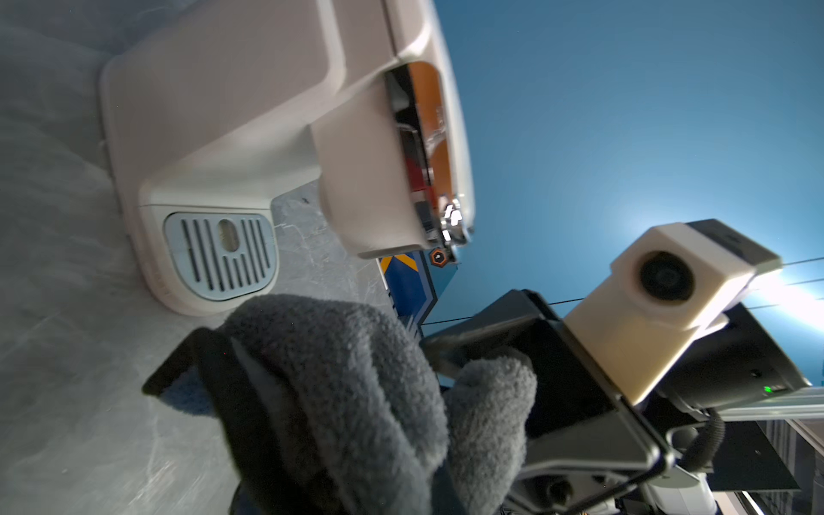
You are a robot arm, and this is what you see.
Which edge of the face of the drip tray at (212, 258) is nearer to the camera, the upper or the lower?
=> the lower edge
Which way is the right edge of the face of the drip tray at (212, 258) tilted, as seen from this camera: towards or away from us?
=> away from us
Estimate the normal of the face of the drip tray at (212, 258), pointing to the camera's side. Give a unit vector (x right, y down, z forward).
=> [0.91, -0.25, -0.33]
